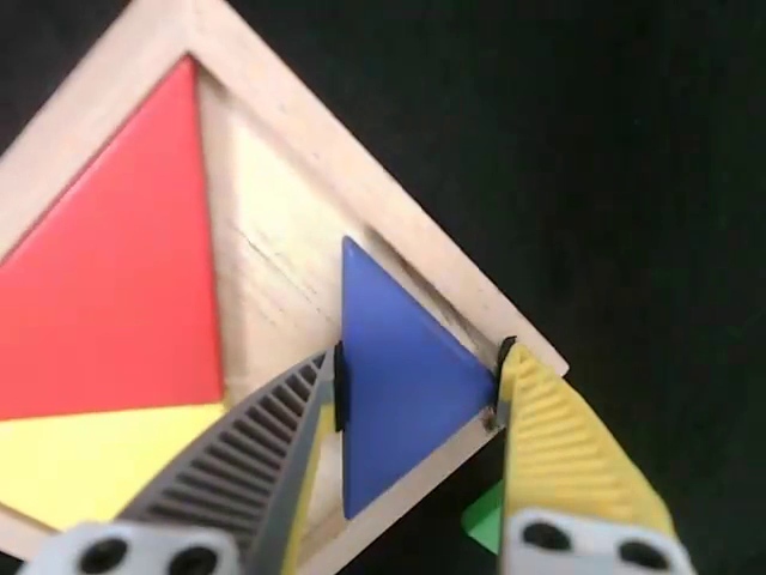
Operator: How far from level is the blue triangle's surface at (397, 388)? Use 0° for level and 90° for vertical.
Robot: 12°
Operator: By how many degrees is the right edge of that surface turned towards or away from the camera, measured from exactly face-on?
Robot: 4° away
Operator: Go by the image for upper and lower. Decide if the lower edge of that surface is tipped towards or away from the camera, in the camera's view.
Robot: away
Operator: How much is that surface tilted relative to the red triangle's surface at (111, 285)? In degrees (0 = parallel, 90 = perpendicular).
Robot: 11°
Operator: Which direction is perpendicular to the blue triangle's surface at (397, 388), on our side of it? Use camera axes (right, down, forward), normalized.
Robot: (0.04, 0.35, -0.94)
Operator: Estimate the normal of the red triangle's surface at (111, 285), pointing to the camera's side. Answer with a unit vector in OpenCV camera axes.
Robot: (0.23, 0.36, -0.90)
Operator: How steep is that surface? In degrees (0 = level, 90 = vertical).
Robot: 1°
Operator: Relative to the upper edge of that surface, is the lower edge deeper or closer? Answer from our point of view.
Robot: deeper
